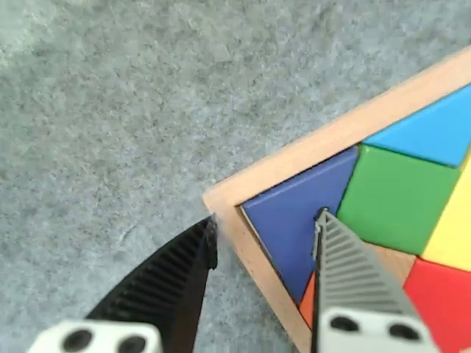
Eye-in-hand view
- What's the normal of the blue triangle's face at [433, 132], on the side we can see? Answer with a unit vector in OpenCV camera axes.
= [-0.09, 0.27, -0.96]
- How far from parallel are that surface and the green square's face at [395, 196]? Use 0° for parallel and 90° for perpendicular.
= 0 deg
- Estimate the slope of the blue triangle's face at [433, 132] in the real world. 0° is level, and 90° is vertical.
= 1 deg
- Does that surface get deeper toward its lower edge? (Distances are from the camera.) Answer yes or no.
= yes
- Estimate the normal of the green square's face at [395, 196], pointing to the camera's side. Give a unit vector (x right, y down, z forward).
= [-0.09, 0.27, -0.96]
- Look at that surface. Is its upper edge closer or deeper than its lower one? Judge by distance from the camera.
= closer
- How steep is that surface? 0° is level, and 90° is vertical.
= 1 deg
